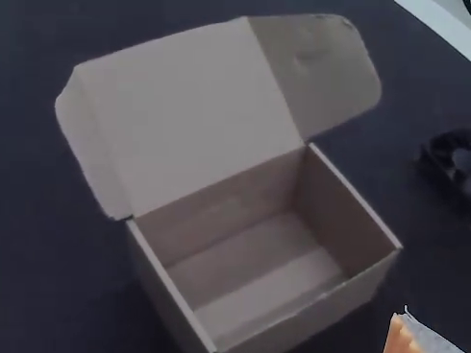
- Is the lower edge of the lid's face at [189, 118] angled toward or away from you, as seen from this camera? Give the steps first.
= Normal (right, down, forward): [0.41, -0.10, -0.91]
Result: Toward
